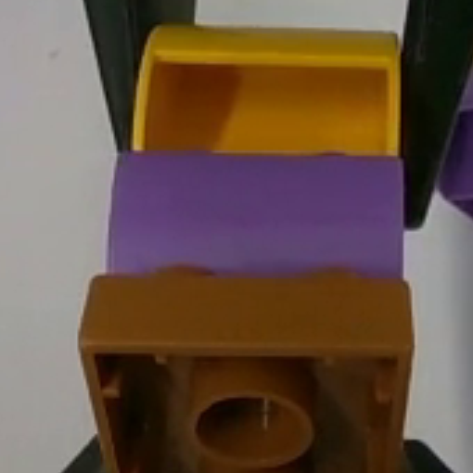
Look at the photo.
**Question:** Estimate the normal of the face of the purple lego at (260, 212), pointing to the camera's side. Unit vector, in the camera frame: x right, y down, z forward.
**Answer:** [-0.06, -0.46, -0.89]

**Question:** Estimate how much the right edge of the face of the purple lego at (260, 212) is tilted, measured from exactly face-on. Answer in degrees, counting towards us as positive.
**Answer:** 3

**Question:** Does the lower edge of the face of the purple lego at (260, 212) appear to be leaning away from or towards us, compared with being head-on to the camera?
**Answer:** towards

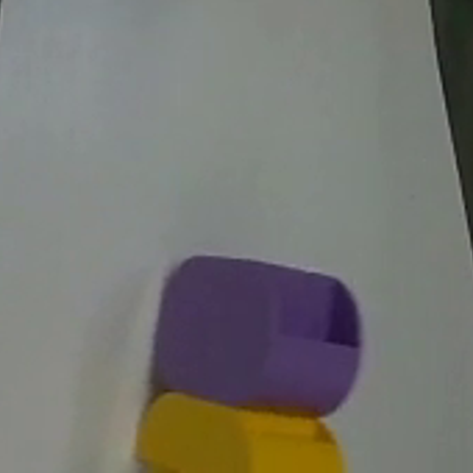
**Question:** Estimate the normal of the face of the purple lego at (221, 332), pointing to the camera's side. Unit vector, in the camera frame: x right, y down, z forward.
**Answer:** [-0.80, -0.21, -0.56]

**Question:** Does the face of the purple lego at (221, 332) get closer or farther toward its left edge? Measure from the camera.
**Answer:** farther

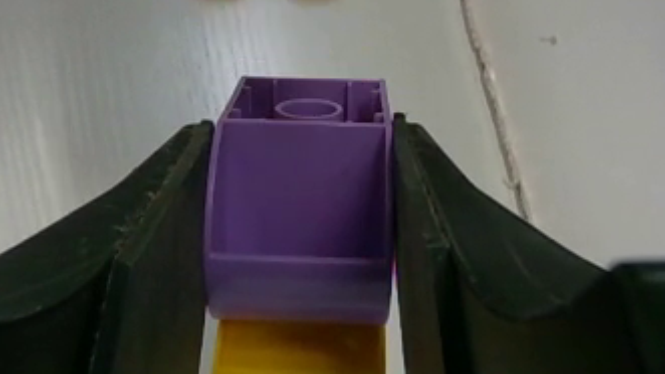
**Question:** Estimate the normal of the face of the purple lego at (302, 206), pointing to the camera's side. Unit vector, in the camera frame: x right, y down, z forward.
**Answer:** [-0.04, -0.06, -1.00]

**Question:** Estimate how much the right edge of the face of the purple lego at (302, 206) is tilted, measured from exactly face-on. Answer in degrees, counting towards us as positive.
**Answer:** 4

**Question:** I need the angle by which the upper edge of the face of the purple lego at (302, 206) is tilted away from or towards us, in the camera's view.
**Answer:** away by 2°

